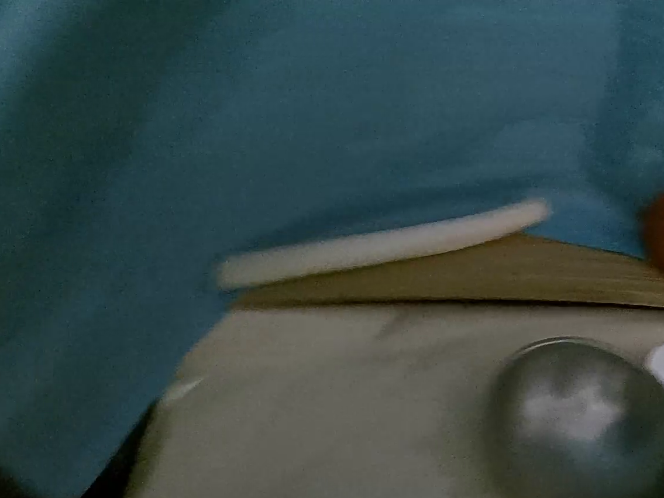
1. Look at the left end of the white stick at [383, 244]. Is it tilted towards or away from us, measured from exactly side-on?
Towards us
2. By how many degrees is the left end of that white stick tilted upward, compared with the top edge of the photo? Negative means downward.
-10
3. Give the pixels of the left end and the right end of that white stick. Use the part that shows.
[218, 283] and [551, 221]
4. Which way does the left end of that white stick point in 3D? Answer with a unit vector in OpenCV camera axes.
(-0.97, 0.21, -0.11)
